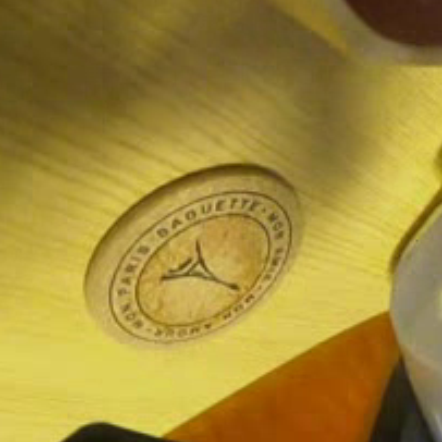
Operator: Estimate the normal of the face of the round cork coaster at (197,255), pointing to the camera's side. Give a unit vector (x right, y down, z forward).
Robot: [0.57, 0.49, -0.65]
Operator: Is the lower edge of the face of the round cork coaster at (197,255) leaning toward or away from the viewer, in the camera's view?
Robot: away
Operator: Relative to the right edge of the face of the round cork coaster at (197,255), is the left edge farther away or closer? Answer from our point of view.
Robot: closer
